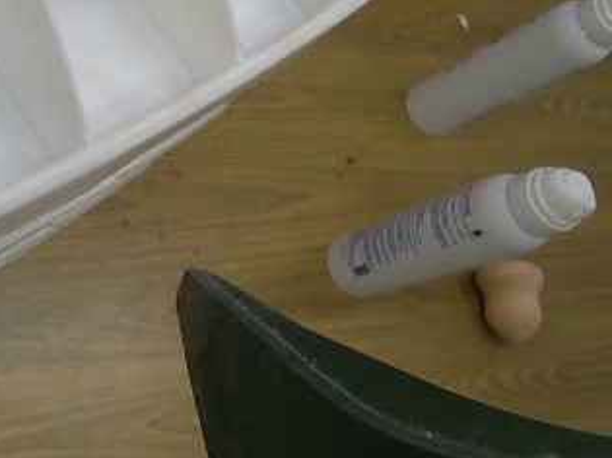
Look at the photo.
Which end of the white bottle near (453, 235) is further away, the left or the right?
left
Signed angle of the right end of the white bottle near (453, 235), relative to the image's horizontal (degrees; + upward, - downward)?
18
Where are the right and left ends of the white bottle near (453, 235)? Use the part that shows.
(594, 189) and (332, 275)
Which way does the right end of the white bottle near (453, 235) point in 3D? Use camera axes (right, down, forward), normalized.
(0.66, -0.30, -0.69)
